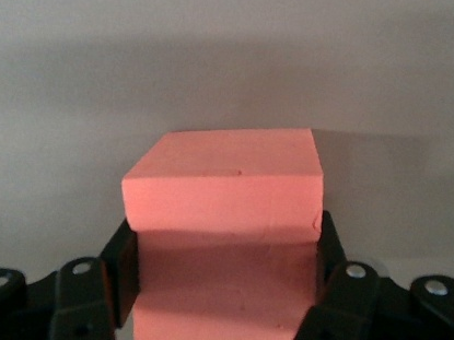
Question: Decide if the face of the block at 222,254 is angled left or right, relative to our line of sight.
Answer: left

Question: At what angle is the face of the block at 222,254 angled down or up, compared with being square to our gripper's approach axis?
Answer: down by 6 degrees

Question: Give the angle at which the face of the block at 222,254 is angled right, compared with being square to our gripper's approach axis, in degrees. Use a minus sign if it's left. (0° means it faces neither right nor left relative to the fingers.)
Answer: -3

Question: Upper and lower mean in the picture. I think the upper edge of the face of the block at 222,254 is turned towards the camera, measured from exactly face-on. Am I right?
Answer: yes

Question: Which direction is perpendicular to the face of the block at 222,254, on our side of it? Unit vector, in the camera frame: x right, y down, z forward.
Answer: [-0.11, 0.39, -0.92]

